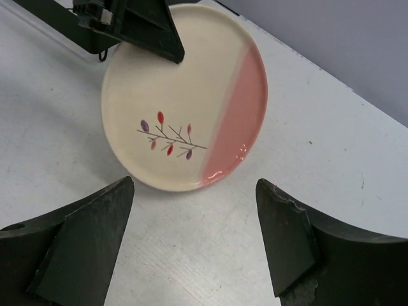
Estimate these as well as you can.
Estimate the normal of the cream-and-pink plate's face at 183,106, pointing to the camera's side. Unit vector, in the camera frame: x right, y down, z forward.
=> (0.47, 0.26, -0.84)
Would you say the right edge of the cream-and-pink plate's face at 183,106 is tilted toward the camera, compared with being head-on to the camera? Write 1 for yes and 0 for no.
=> 0
